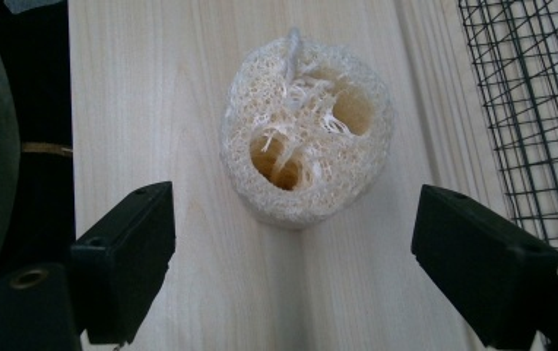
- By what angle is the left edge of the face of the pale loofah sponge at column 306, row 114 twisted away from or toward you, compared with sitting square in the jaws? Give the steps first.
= Normal (right, down, forward): x=0.13, y=-0.04, z=-0.99
Line between the fingertips: x=1.00, y=0.01, z=0.06
Result: 4 degrees toward
